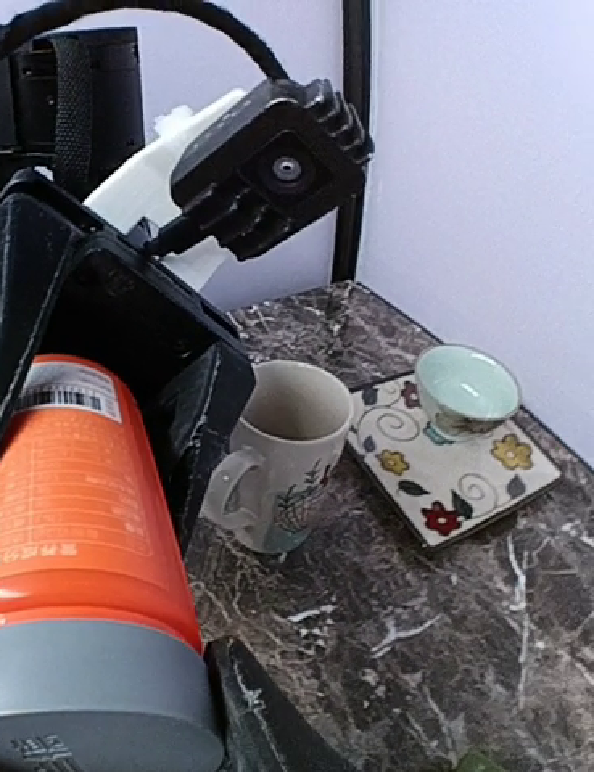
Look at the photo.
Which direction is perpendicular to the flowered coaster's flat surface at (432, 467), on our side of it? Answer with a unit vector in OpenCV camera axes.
x=0.13, y=-0.79, z=-0.59
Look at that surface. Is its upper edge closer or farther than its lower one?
farther
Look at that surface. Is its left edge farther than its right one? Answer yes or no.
no
